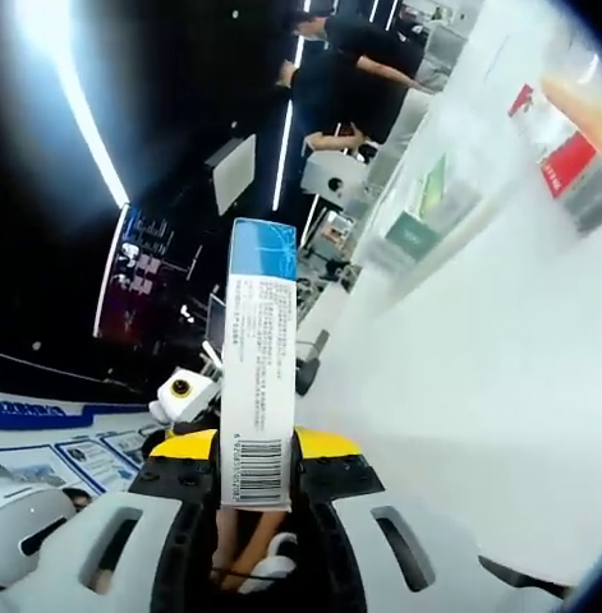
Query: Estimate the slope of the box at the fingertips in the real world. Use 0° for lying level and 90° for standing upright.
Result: 29°.
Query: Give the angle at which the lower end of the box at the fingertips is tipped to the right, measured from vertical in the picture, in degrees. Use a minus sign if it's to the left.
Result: -2
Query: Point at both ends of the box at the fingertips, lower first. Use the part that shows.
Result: column 254, row 510 and column 264, row 219
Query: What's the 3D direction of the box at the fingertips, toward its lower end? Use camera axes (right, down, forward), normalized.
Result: (0.01, 0.96, -0.30)
